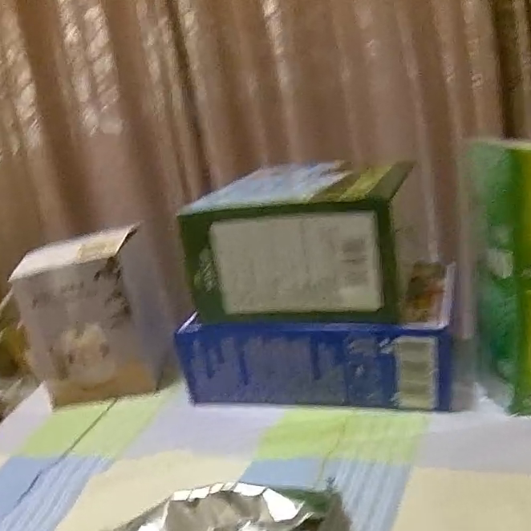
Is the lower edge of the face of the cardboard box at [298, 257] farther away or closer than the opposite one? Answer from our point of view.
Farther away.
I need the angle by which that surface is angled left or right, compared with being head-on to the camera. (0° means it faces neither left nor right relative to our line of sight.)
Left by 15 degrees.
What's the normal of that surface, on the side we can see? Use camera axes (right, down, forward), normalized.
(-0.29, 0.30, -0.91)
